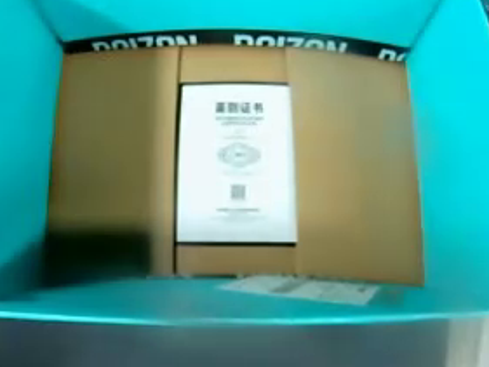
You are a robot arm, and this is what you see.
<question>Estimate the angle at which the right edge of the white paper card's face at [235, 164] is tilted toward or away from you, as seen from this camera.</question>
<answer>toward by 1 degree</answer>
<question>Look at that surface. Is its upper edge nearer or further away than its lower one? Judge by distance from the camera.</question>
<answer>further away</answer>
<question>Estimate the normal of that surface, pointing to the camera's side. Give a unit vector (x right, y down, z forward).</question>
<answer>[0.01, -0.20, -0.98]</answer>
